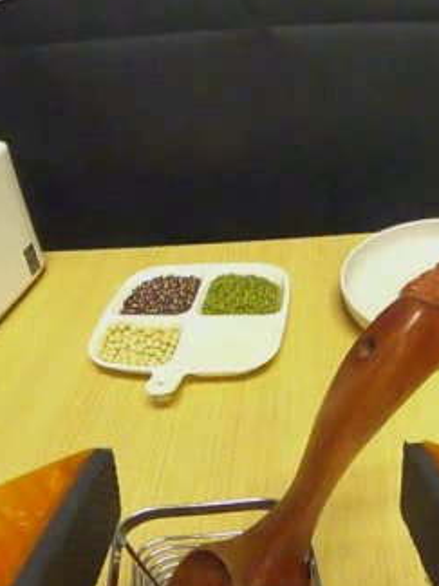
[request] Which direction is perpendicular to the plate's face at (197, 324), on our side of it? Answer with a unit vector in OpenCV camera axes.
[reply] x=-0.16, y=-0.81, z=-0.56
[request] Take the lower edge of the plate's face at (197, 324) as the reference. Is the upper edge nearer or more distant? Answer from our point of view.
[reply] more distant
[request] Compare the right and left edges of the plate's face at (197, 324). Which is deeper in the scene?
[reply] left
